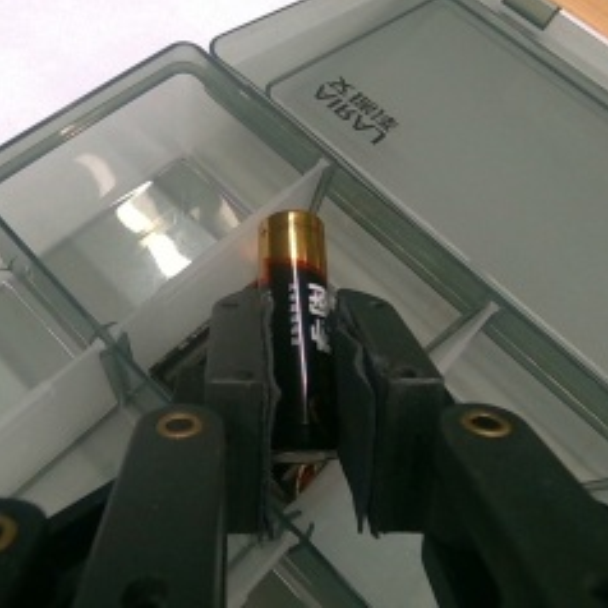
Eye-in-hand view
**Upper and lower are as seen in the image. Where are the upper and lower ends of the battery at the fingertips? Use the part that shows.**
(292, 210) and (307, 461)

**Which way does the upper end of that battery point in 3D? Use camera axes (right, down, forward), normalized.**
[-0.06, -0.94, 0.34]

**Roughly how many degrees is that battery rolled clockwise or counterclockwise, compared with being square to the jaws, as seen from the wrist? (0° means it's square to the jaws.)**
CCW by 2°

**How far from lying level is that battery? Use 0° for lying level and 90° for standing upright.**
3°

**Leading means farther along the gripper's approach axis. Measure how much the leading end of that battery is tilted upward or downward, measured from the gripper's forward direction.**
up by 51°

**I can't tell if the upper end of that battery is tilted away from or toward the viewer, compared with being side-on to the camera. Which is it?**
away

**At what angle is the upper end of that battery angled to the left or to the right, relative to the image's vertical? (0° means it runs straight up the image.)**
left by 3°

